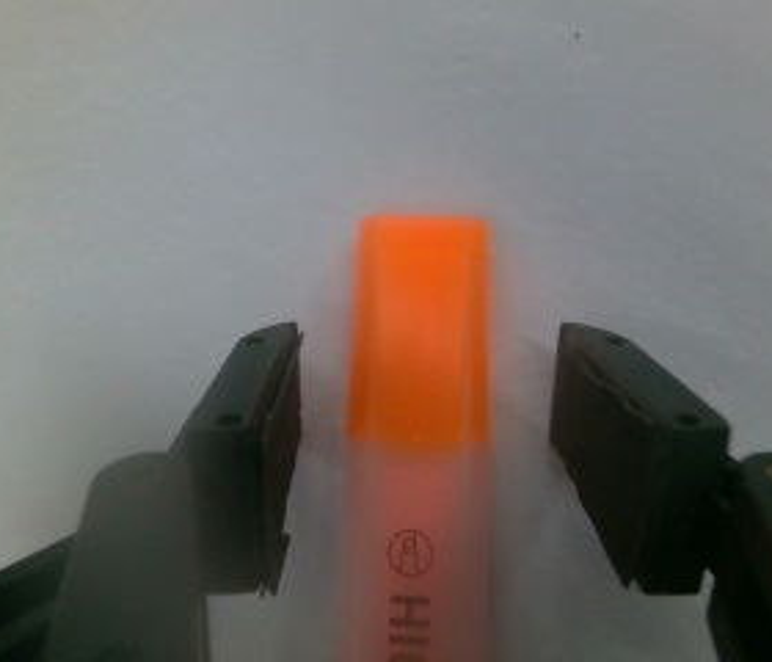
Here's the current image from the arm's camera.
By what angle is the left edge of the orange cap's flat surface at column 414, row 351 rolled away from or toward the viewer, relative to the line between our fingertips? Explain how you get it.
Normal (right, down, forward): x=-0.10, y=-0.23, z=-0.97
Line between the fingertips: x=1.00, y=0.01, z=0.03
Result: away by 7°

